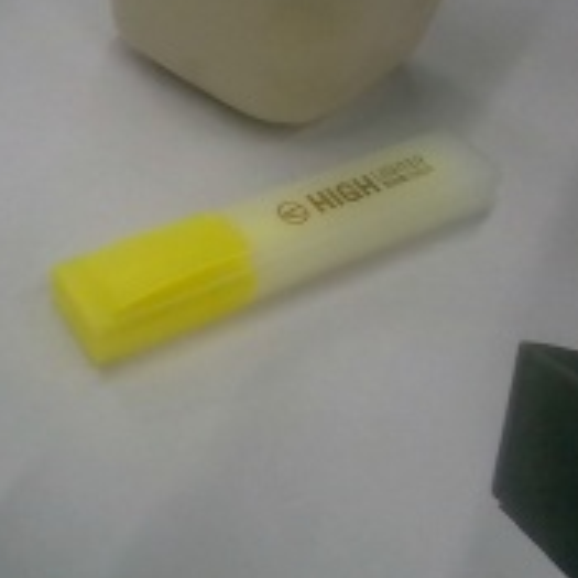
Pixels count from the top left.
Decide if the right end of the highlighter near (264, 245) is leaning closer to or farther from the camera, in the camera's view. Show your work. Ends: right (491, 158); left (64, 322)
Axis, left to right (right, down, forward): [0.77, -0.33, 0.54]
Result: farther from the camera
